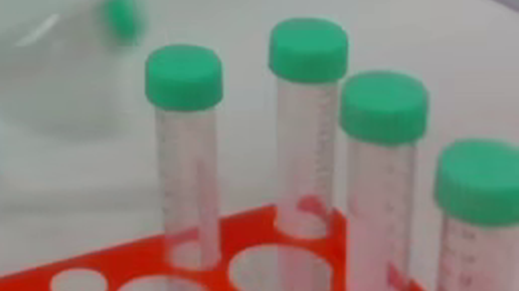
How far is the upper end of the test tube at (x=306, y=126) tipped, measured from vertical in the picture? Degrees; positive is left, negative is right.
-2
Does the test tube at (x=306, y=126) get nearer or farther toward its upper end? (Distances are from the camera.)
Nearer.
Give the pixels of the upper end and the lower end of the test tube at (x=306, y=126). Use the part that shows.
(x=310, y=18) and (x=303, y=237)
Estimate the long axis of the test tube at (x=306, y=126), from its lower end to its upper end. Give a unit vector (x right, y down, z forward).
(0.03, -0.81, -0.58)
